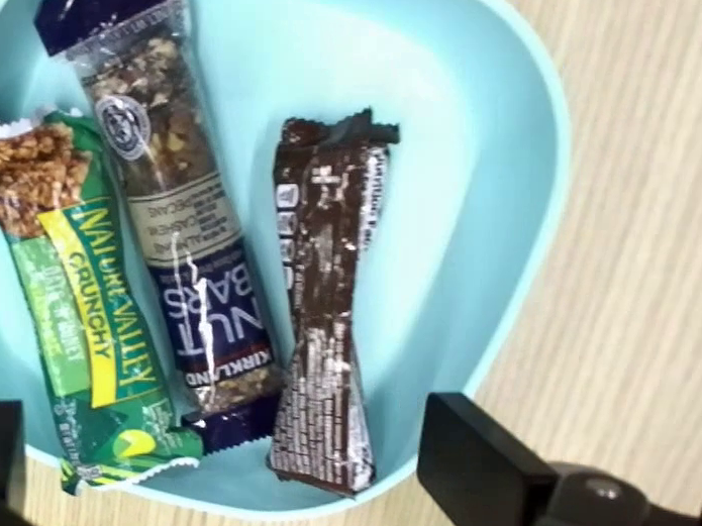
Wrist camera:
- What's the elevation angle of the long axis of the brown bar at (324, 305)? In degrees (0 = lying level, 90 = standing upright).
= 12 degrees
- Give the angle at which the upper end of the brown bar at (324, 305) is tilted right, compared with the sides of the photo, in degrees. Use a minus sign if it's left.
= 2
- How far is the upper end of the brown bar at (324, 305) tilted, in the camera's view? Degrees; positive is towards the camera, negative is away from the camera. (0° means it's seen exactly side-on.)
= 4
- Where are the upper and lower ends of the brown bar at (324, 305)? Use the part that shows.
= (332, 110) and (316, 493)
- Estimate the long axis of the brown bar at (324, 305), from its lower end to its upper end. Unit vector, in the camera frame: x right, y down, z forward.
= x=0.02, y=-1.00, z=-0.01
